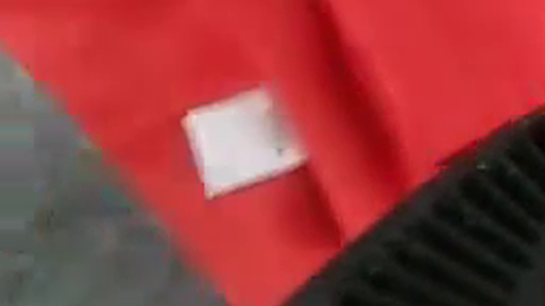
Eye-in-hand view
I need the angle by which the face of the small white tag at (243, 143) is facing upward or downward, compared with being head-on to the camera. down by 1°
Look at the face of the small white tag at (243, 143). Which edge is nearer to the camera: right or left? right
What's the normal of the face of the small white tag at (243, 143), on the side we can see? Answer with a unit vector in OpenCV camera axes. (-0.13, 0.03, -0.99)
